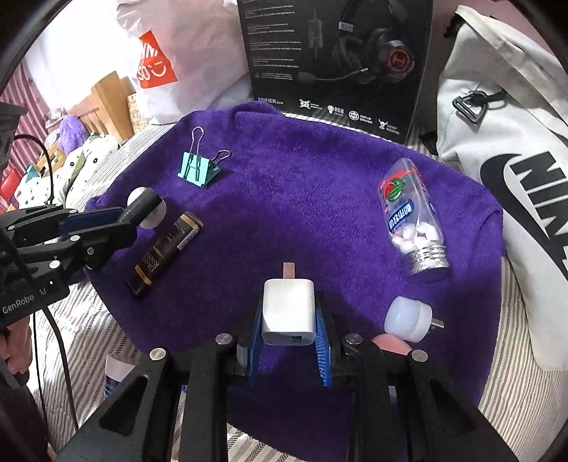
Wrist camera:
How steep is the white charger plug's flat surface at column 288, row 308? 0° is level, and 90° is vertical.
6 degrees
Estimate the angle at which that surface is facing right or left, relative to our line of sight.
Left by 6 degrees
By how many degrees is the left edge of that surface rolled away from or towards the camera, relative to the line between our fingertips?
Away by 6 degrees
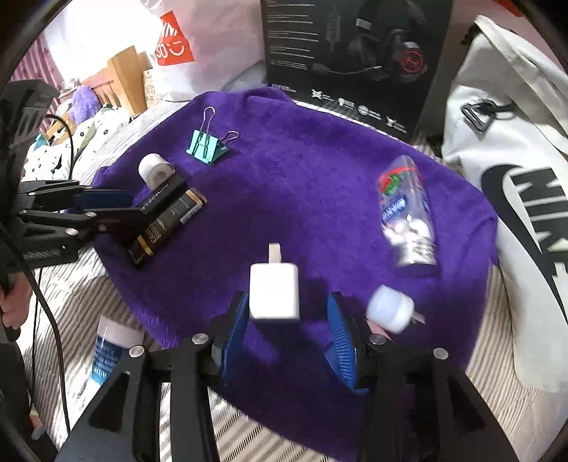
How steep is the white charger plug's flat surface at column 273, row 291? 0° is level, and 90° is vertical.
1 degree
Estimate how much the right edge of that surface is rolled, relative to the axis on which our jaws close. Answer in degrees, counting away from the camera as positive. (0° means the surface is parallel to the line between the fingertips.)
-3
